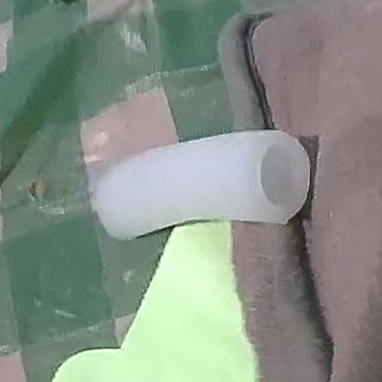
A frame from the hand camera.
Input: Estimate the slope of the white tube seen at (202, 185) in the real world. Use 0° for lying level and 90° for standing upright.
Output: 25°
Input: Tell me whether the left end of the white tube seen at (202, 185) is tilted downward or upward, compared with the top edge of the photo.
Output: Downward
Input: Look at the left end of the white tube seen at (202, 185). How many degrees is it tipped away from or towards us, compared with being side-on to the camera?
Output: Away from us by 48°
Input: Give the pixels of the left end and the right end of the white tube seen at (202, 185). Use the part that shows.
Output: (93, 203) and (311, 168)
